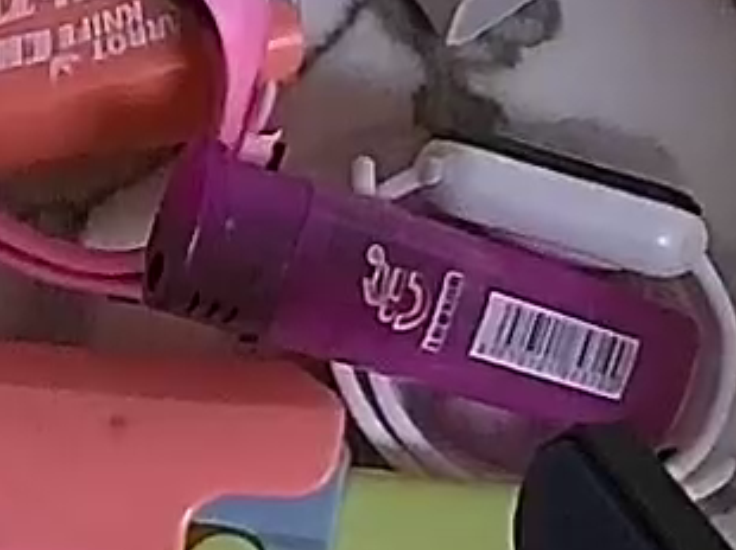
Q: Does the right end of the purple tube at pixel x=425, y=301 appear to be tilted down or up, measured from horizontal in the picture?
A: Down.
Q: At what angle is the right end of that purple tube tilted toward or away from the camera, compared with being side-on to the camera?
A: Away by 30°.
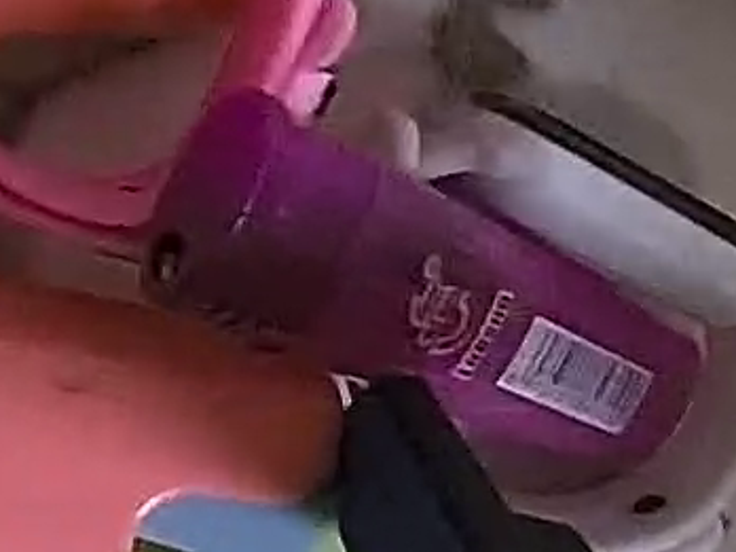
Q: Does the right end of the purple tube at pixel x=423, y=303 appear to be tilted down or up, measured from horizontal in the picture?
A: Down.
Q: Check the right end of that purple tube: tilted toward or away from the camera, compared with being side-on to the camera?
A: Away.
